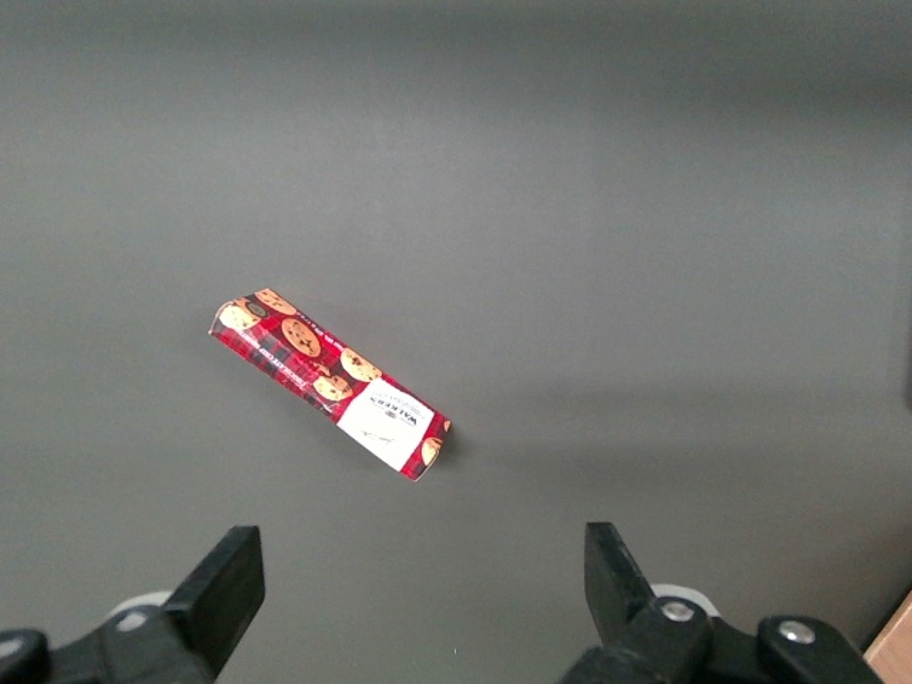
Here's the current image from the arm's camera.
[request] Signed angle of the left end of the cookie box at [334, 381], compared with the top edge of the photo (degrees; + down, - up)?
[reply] -37
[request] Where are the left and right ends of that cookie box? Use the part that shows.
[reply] [226, 300] and [436, 458]
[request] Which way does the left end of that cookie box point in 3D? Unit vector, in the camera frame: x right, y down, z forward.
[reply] (-0.80, -0.61, -0.02)
